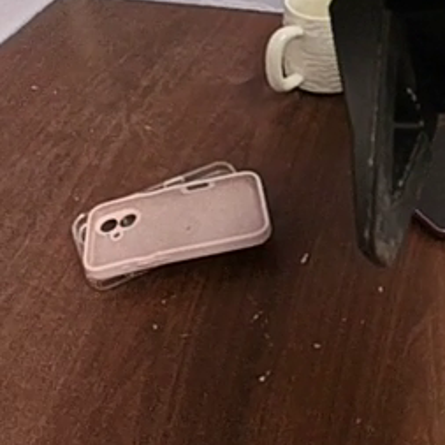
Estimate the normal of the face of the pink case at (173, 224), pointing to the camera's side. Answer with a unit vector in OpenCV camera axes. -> (-0.24, -0.71, -0.66)
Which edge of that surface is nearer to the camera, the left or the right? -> the right edge
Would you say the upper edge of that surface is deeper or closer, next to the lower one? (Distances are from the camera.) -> deeper
